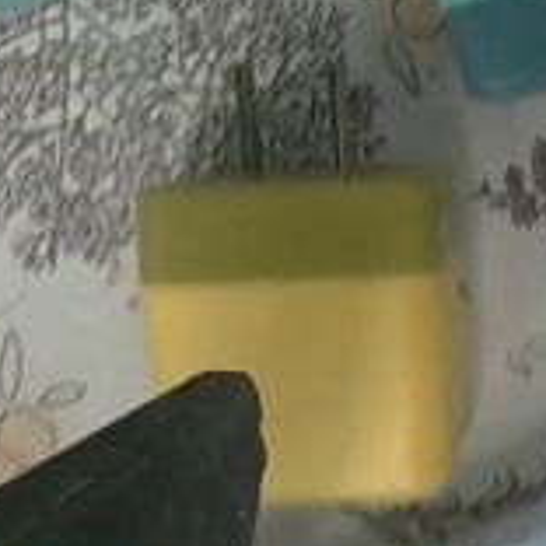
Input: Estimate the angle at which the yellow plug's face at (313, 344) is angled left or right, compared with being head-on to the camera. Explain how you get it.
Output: Normal (right, down, forward): [-0.22, 0.19, -0.96]
Result: left by 12 degrees
